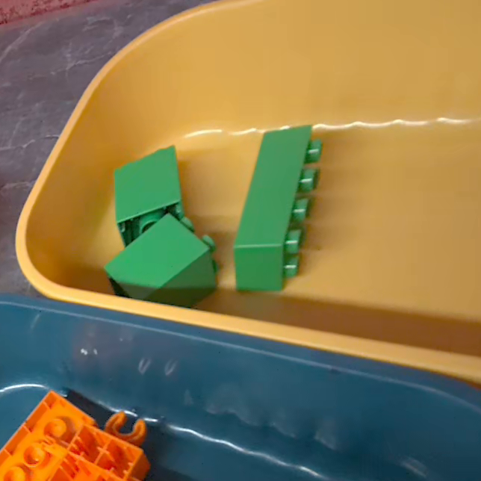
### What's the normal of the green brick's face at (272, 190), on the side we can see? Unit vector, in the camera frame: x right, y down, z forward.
(-0.09, -0.65, -0.76)

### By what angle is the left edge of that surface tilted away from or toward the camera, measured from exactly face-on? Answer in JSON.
{"direction": "away", "degrees": 6}

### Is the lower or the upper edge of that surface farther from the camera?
Upper.

